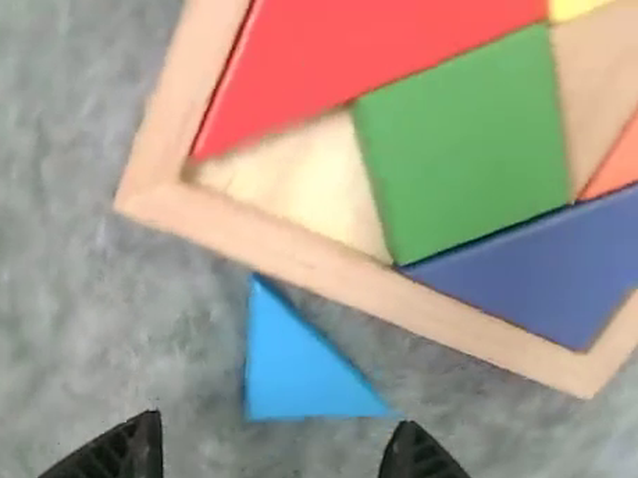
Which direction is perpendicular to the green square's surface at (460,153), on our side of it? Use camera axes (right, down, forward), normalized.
[0.22, 0.30, -0.93]
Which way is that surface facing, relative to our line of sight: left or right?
Right.
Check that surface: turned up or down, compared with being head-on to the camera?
Down.
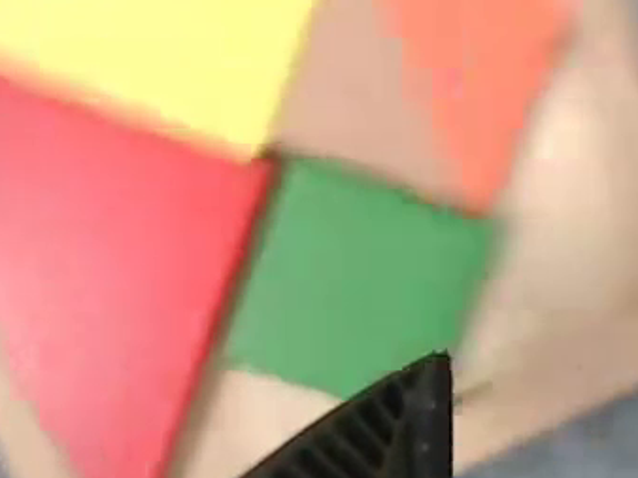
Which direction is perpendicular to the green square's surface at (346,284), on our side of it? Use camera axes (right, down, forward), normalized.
[-0.14, 0.19, -0.97]
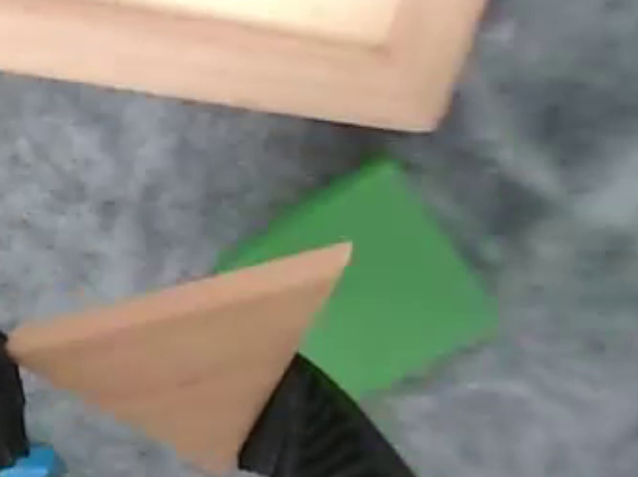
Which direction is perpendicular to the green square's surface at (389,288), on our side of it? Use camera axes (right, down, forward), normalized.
[0.13, 0.46, -0.88]
